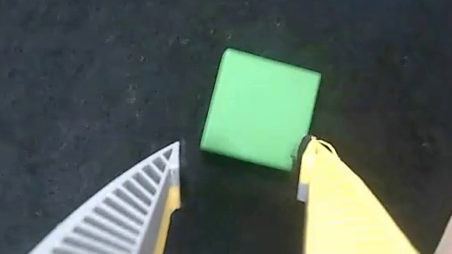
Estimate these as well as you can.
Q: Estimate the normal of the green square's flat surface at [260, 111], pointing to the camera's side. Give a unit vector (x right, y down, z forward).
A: [0.13, -0.01, -0.99]
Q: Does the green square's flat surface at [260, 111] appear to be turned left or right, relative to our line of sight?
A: Right
